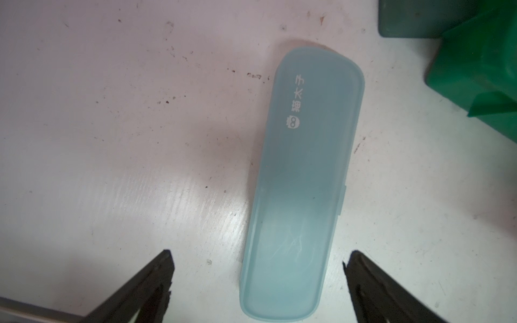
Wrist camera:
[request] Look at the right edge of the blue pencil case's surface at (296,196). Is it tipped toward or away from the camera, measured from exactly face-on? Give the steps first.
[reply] Normal (right, down, forward): [0.10, 0.14, -0.99]
Result: away
